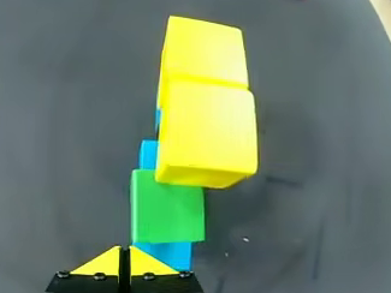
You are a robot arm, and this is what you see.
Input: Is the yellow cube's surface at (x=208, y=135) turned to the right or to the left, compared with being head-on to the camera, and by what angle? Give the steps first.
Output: Normal (right, down, forward): [0.22, -0.32, -0.92]
Result: 16 degrees right
